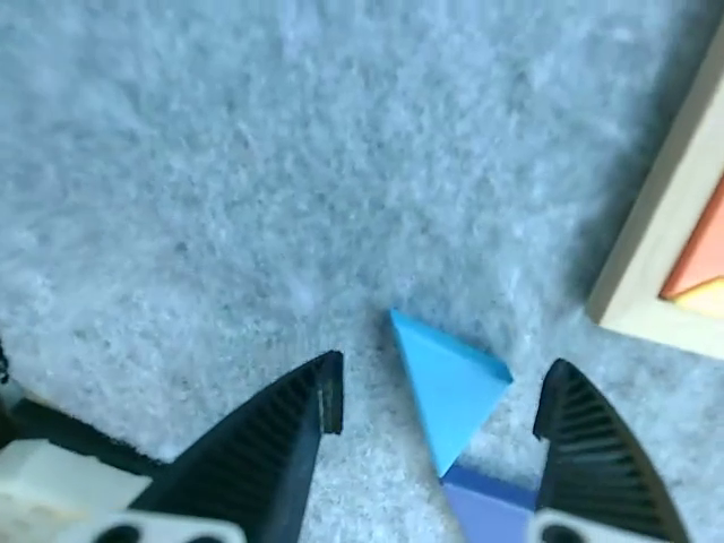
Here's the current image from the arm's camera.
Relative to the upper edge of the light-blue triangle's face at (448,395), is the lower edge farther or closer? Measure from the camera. Farther.
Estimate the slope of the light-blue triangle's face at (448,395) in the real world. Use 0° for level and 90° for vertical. 4°.
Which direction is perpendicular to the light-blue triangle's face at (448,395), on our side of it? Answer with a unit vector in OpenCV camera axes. x=-0.04, y=0.32, z=-0.95
